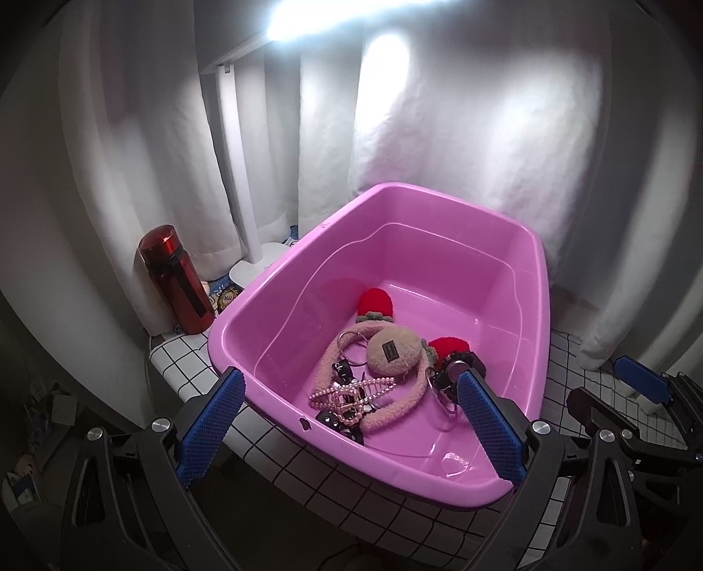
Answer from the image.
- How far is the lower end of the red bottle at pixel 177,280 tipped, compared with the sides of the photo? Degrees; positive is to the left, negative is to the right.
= -28
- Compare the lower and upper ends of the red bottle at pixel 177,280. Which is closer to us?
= Upper.
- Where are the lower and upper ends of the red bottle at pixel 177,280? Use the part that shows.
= 205,330 and 153,229
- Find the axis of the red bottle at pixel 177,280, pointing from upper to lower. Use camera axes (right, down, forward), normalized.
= x=0.08, y=0.77, z=0.63
